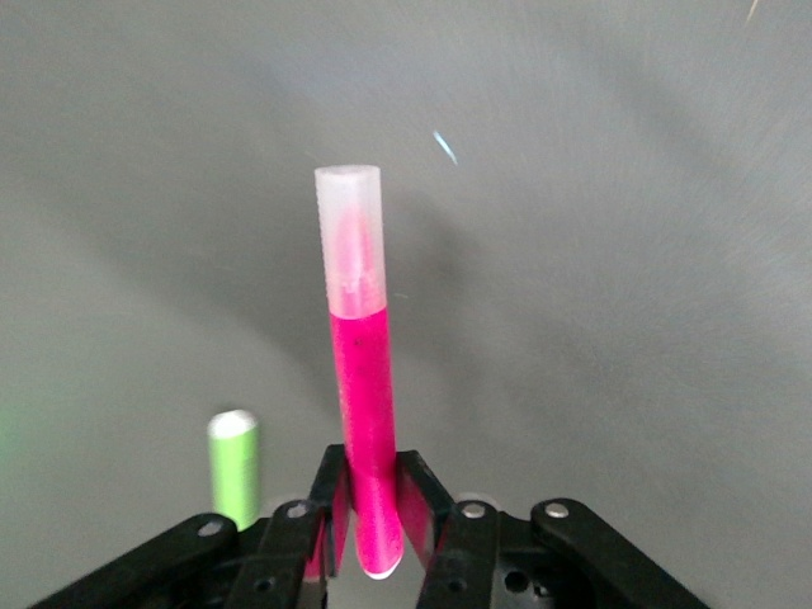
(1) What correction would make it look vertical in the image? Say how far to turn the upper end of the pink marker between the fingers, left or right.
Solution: turn it right by 5°
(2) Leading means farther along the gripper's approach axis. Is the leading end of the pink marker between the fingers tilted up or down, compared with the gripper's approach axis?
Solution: down
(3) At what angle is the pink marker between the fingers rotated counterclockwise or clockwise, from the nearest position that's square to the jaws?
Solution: counterclockwise by 1°
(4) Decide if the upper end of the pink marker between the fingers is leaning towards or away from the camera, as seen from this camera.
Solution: towards
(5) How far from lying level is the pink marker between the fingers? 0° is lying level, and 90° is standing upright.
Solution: 2°
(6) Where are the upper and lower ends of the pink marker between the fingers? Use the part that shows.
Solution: (345,166) and (382,578)
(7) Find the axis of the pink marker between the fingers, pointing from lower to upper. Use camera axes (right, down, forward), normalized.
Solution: [-0.05, -0.93, -0.37]
